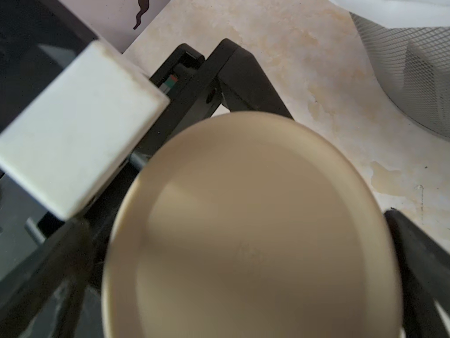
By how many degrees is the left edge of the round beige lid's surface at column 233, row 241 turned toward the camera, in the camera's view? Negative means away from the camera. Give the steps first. Normal (right, down, forward): (-0.12, -0.06, -0.99)
Result: -5
